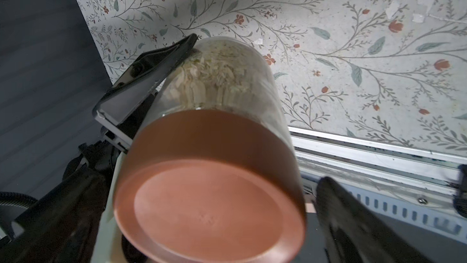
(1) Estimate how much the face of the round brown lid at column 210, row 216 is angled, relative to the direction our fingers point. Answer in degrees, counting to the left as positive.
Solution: 6
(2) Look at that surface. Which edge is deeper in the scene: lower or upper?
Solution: lower
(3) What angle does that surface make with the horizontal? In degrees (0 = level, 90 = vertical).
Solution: 27°
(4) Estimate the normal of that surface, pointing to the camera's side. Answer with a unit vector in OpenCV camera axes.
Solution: (-0.04, 0.66, -0.75)
